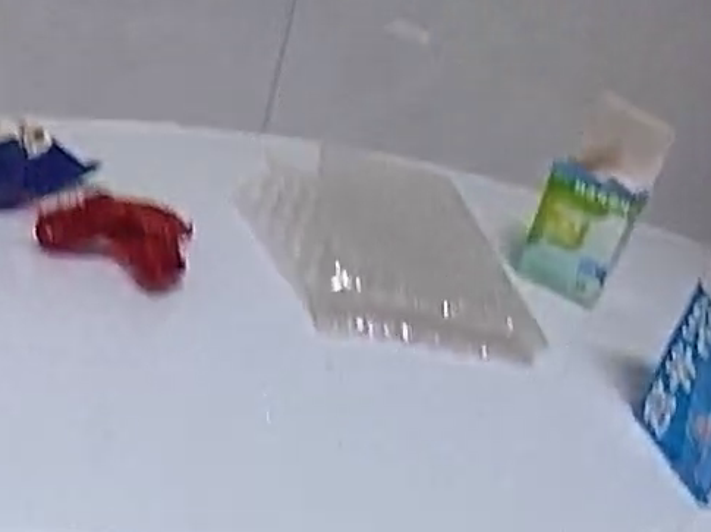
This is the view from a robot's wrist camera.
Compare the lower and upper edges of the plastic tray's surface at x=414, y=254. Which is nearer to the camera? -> lower
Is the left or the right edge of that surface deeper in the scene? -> right
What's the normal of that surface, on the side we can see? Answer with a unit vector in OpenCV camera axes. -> (0.30, -0.85, -0.43)
